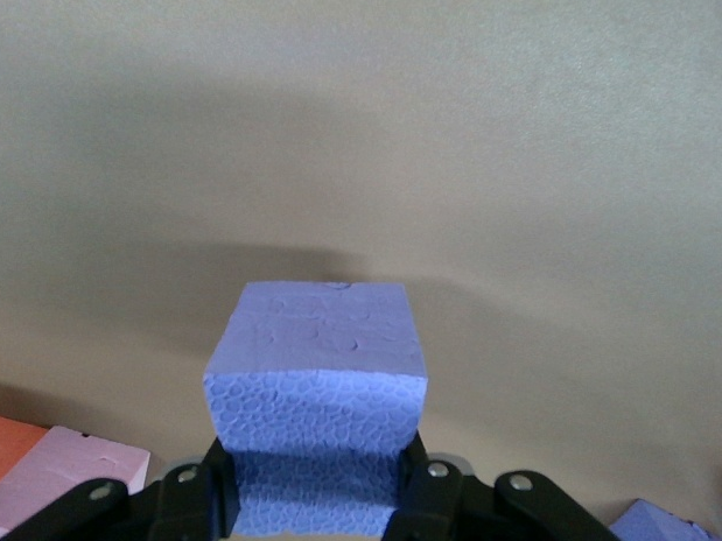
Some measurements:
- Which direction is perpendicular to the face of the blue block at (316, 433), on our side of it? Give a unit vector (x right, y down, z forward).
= (0.02, 0.36, -0.93)
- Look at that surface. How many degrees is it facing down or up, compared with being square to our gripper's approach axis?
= Down by 14°.
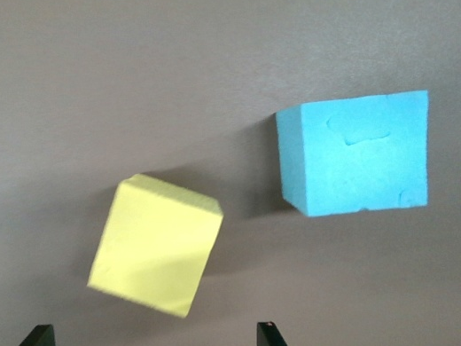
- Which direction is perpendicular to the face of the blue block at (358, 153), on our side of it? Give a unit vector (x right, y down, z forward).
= (0.08, 0.10, -0.99)
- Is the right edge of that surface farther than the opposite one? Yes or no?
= Yes.
